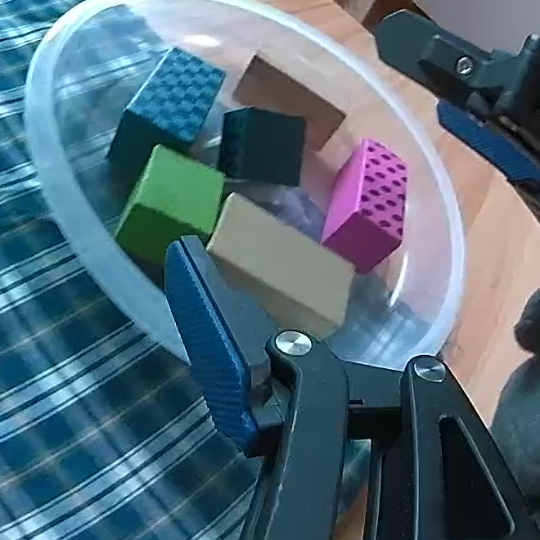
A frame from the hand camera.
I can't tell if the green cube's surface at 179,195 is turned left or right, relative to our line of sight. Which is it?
right
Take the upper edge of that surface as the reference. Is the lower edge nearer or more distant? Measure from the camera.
nearer
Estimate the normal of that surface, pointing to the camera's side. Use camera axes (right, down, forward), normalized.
[0.52, -0.44, -0.73]
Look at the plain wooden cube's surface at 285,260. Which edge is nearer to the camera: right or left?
the left edge
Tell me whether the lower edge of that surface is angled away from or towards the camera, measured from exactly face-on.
towards
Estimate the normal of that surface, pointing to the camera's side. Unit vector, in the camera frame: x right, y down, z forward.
[0.52, -0.44, -0.73]
